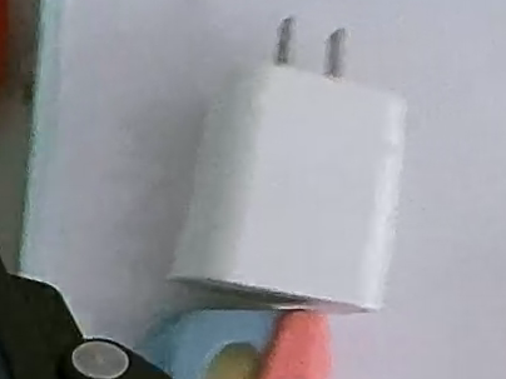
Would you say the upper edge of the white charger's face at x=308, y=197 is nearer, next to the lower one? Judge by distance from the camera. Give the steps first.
Normal (right, down, forward): [0.33, -0.15, -0.93]
Result: no

